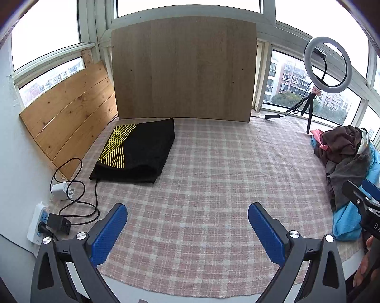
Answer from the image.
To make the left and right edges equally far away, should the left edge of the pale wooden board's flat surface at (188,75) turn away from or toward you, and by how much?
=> turn it toward me by 6°
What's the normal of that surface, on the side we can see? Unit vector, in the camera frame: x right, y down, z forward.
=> x=-0.09, y=0.52, z=-0.85
